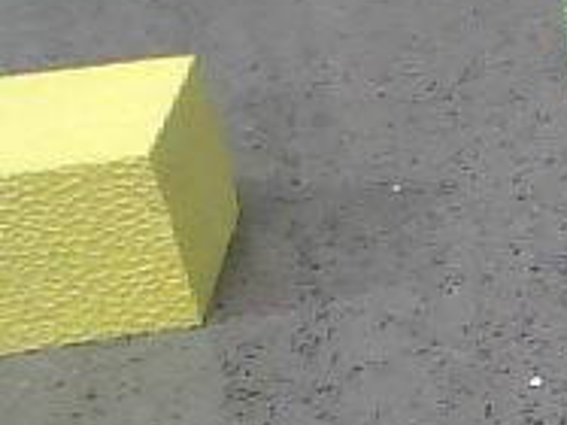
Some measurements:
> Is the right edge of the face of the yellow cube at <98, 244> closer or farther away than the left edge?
Closer
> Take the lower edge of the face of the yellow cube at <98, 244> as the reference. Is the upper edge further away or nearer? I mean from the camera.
Nearer
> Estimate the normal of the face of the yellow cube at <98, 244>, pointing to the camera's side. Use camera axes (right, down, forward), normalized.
x=-0.11, y=0.54, z=-0.84
